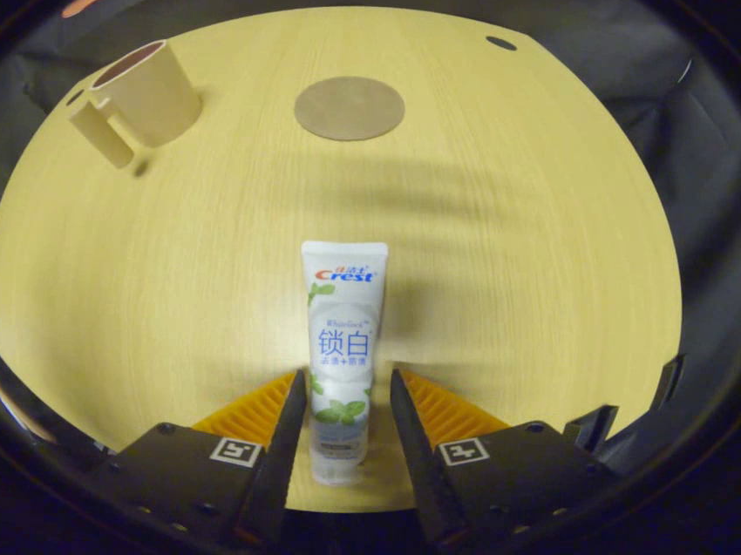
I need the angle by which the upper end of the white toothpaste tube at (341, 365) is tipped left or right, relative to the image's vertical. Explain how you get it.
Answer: Ends: upper (347, 241); lower (336, 486)
Result: Right by 3°
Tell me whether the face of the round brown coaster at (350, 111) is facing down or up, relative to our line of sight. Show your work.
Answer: Normal (right, down, forward): (0.05, -0.16, -0.99)
Result: Up
